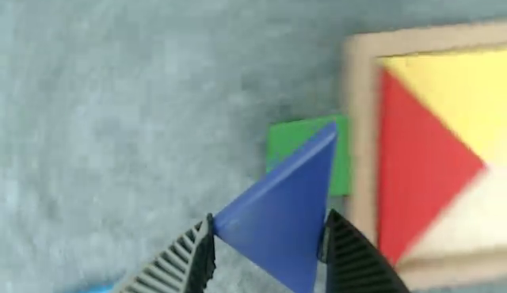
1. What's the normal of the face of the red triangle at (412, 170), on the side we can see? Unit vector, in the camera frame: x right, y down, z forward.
(0.07, 0.14, -0.99)
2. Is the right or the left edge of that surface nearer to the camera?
the left edge
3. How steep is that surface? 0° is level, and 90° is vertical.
2 deg
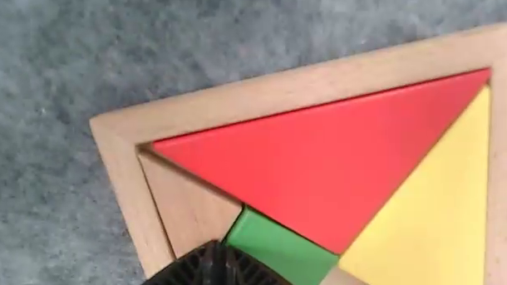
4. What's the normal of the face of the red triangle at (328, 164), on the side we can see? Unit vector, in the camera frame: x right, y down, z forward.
(0.07, 0.24, -0.97)
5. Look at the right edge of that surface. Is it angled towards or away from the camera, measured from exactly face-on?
away from the camera
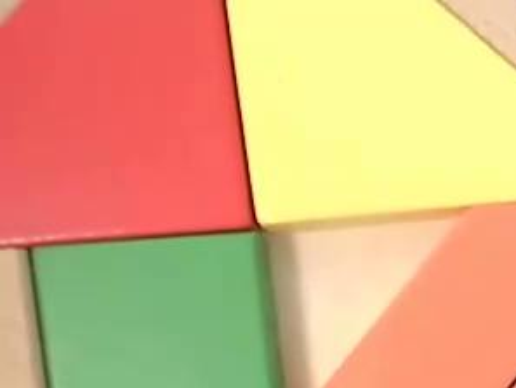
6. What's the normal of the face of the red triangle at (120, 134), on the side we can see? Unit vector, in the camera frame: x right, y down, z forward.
(-0.22, -0.23, -0.95)
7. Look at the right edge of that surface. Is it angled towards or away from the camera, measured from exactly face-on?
towards the camera
